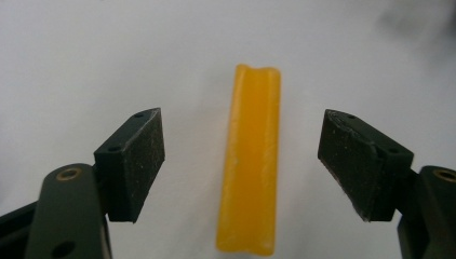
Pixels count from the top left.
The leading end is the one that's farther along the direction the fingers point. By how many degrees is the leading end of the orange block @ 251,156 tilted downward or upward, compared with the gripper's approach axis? Upward by 55 degrees.
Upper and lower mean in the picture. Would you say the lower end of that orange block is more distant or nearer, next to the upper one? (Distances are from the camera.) Nearer.
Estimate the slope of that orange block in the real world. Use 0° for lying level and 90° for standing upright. 0 degrees.
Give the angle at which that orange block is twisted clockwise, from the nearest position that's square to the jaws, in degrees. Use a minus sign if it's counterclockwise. 7
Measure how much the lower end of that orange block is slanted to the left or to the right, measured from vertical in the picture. To the left by 4 degrees.
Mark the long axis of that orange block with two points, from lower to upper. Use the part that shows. 244,253 and 257,65
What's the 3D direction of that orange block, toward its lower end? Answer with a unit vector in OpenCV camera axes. [-0.10, 0.95, -0.30]
